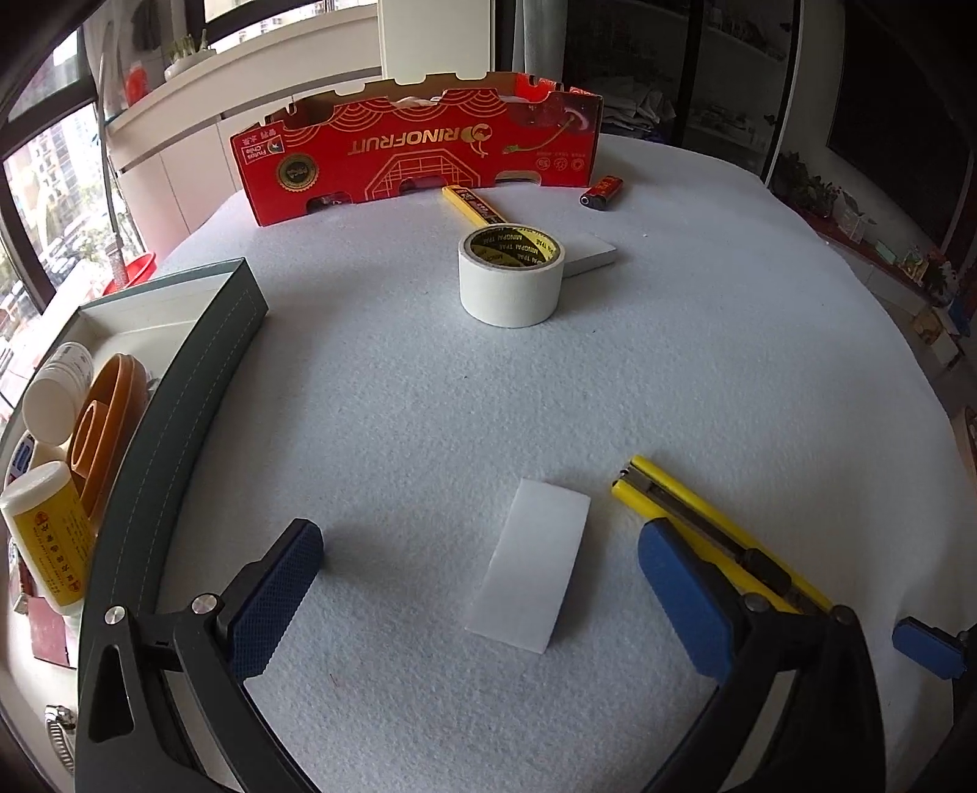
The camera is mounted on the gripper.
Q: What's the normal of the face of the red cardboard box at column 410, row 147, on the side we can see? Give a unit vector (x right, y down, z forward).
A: x=0.19, y=0.80, z=-0.56
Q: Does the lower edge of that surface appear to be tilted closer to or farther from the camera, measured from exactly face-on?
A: farther
